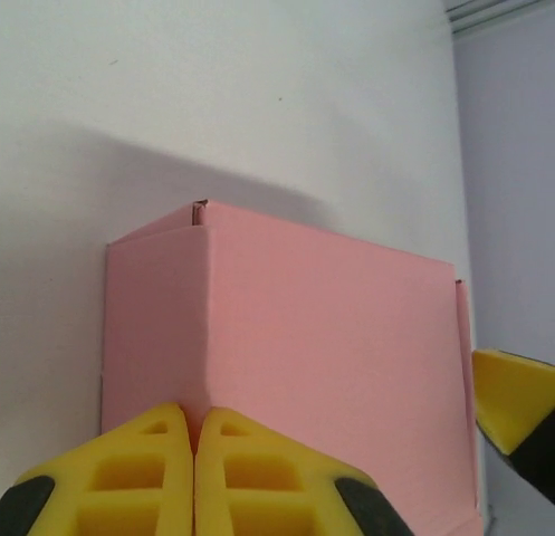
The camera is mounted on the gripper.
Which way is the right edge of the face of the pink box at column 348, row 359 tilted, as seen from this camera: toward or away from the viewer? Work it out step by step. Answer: Normal (right, down, forward): (0.78, -0.10, -0.62)
Result: Away.
